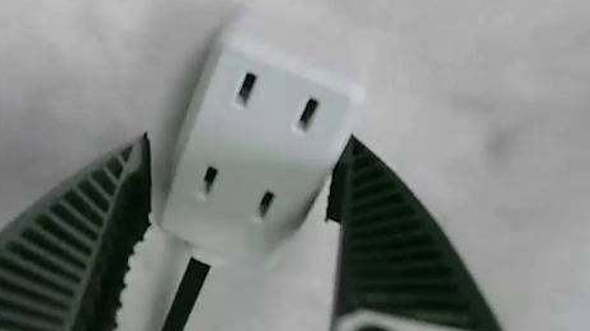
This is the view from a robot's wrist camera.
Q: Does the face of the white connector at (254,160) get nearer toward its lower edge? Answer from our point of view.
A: no
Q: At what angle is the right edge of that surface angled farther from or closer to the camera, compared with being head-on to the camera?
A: farther by 1°
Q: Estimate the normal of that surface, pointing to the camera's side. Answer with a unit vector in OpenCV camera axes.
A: x=0.07, y=0.57, z=-0.82
